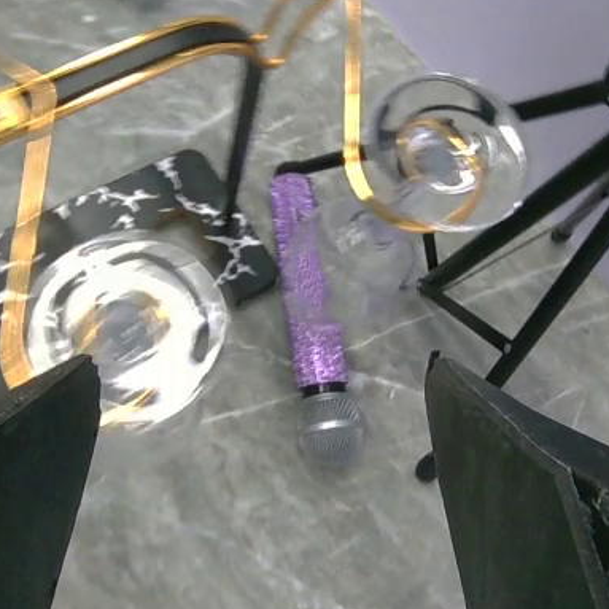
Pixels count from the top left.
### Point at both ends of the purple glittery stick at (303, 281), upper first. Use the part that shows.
(282, 175) and (323, 386)

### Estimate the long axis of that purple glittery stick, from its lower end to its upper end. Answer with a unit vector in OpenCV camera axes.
x=-0.18, y=-0.93, z=0.33

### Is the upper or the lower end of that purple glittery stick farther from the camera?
The upper end

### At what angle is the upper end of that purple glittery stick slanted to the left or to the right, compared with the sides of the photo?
To the left by 11 degrees

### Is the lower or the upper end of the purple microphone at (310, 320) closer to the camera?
The lower end

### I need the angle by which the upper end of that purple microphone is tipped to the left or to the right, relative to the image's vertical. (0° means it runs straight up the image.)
To the left by 11 degrees

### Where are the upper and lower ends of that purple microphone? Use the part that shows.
(282, 174) and (339, 468)

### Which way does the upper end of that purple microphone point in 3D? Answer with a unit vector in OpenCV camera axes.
x=-0.18, y=-0.92, z=0.35

